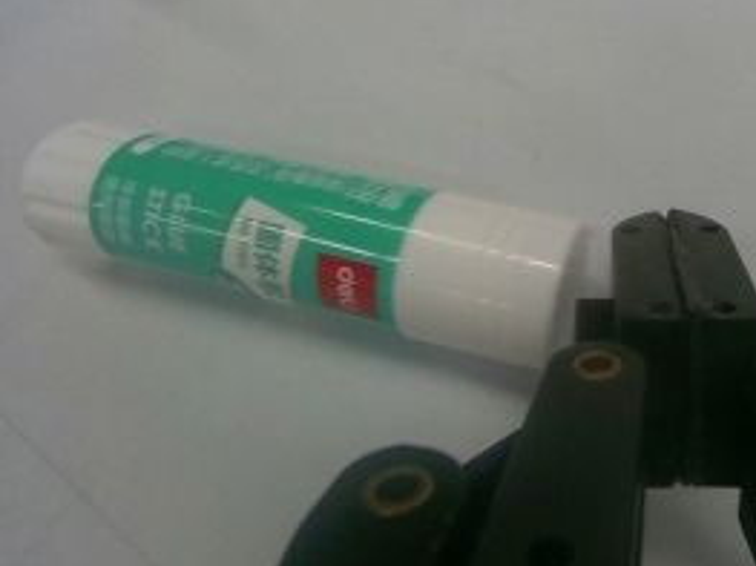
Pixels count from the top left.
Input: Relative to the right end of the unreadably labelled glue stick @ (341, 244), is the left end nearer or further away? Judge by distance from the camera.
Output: Further away
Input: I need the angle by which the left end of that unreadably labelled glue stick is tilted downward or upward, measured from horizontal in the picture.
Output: 15° upward
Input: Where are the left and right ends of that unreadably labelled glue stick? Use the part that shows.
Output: (27, 162) and (573, 305)
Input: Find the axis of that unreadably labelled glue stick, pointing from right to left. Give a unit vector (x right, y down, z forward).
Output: (-0.87, -0.26, 0.43)
